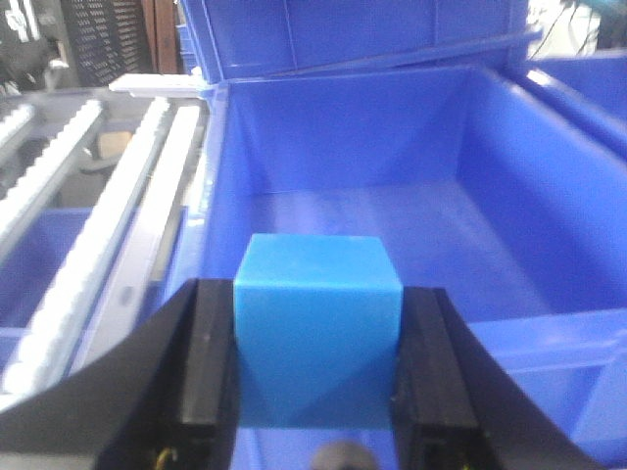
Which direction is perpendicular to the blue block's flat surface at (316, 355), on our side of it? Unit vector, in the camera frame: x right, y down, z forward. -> [0.02, 0.40, -0.91]
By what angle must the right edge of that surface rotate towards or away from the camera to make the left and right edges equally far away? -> Turn it 2 deg towards the camera.
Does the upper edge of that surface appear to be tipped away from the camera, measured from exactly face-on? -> Nope.
